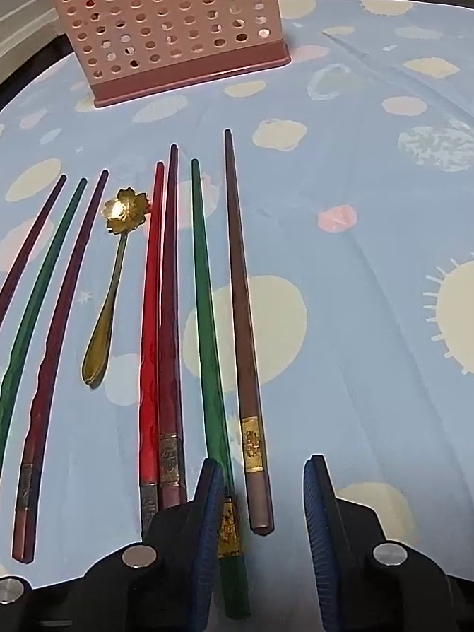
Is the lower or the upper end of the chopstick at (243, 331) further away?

Upper.

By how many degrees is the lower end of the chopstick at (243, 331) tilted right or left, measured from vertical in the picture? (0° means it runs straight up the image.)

Right by 5°.

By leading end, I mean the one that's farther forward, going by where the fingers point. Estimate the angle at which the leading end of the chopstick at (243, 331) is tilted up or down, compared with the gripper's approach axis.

Up by 44°.

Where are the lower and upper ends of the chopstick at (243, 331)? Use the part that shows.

(262, 535) and (227, 129)

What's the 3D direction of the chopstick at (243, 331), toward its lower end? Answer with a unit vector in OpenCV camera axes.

[0.06, 0.79, -0.61]

